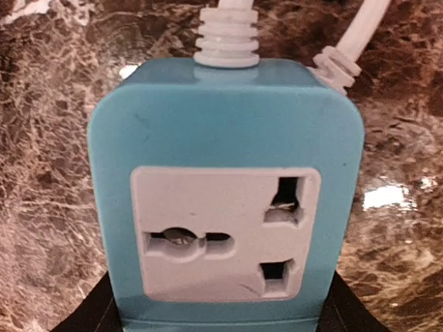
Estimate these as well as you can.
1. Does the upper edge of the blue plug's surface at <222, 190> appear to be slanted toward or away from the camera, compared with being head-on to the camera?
toward
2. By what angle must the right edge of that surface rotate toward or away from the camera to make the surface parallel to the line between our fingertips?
turn it 1 deg toward the camera
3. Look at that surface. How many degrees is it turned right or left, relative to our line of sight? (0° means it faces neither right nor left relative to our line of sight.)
1 deg right
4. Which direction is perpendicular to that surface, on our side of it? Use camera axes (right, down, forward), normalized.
(0.02, 0.38, -0.92)
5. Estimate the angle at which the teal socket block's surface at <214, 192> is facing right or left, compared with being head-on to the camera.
0 deg
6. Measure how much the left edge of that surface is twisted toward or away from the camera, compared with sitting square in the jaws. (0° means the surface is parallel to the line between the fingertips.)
1 deg toward
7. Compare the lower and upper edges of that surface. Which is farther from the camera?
lower
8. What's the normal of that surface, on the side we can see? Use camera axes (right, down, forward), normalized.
(0.02, 0.38, -0.92)
